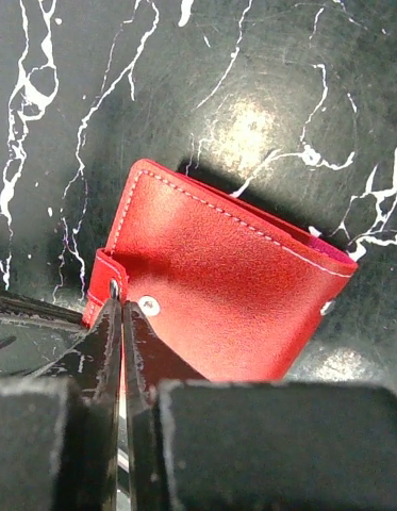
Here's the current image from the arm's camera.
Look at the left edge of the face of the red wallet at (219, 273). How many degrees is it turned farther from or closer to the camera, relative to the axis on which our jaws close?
Farther by 32°.
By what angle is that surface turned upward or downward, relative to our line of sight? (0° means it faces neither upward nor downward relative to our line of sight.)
Down by 20°.
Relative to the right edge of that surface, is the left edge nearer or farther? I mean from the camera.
Farther.
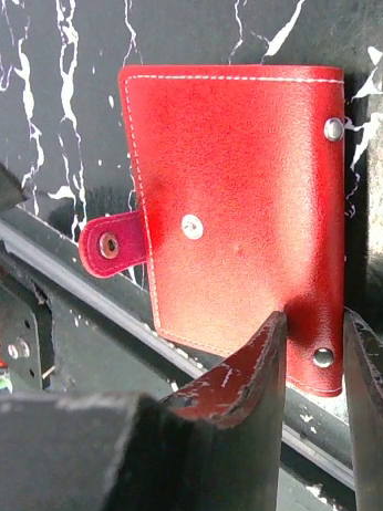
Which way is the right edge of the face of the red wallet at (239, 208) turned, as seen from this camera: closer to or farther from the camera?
Closer.
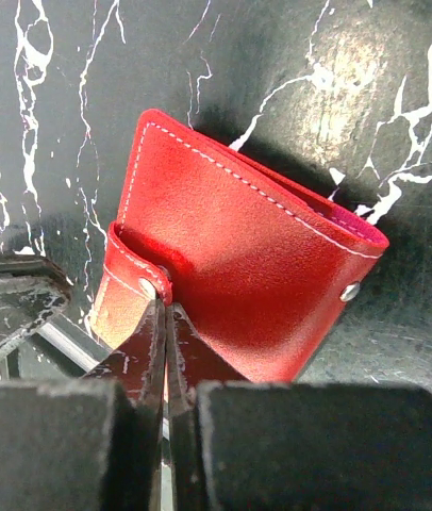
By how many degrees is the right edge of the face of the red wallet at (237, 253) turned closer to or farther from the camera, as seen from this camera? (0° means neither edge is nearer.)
Closer by 31°.
